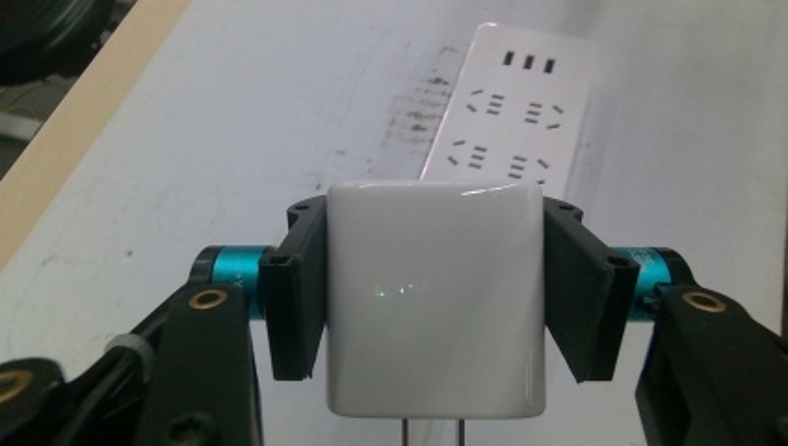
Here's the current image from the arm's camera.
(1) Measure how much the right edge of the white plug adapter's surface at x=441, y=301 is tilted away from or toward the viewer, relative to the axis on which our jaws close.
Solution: Toward by 3 deg.
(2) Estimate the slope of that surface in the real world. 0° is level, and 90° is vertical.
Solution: 19 deg.
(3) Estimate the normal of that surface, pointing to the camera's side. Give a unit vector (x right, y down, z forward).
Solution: [-0.05, -0.07, -1.00]
